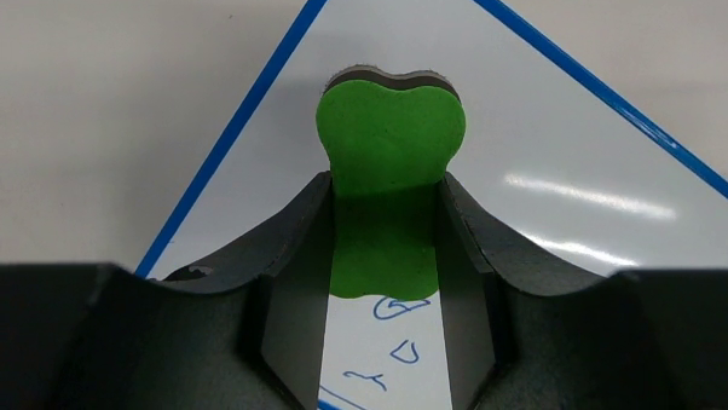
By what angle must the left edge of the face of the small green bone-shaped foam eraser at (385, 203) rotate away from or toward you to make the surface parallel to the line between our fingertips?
turn it 2° away from me
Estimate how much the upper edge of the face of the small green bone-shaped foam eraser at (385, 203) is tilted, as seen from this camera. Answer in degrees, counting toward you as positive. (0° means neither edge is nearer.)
30
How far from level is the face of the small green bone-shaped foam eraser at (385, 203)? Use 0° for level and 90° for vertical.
40°
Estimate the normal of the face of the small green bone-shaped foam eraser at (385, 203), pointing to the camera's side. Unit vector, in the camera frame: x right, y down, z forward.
x=-0.02, y=0.51, z=-0.86
